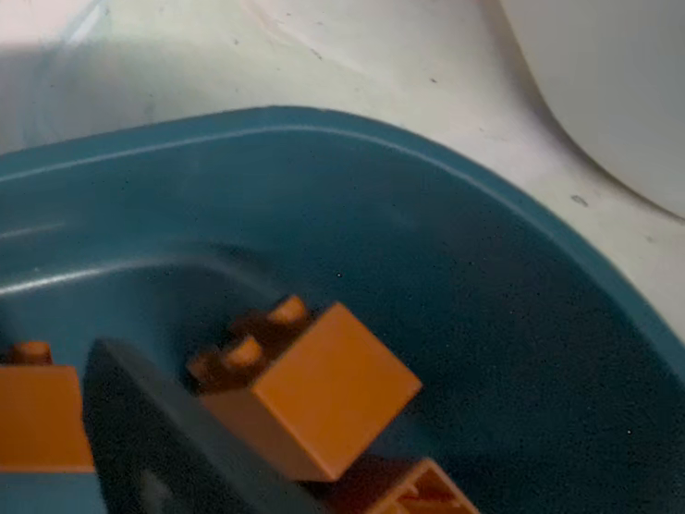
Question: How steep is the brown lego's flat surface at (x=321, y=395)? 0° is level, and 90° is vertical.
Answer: 1 degree

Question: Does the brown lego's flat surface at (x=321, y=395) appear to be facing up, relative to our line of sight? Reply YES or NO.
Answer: YES

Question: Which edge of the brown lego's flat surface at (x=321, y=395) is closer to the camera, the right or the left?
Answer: Left

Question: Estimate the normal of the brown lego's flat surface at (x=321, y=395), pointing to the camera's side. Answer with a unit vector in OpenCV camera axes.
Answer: x=0.53, y=-0.28, z=-0.80

